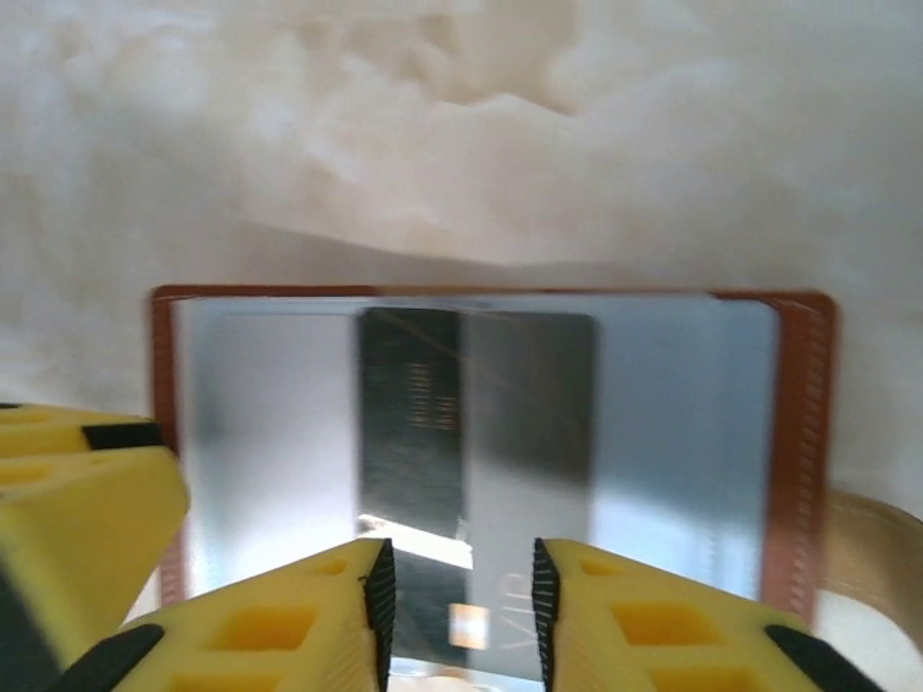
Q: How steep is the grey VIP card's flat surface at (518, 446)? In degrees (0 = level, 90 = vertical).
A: 7 deg.
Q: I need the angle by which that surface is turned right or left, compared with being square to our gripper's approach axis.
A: 15 deg left.
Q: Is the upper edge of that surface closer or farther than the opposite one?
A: Closer.
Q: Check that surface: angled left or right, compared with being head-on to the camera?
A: Left.
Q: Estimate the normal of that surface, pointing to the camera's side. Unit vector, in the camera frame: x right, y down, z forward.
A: (-0.25, 0.11, -0.96)
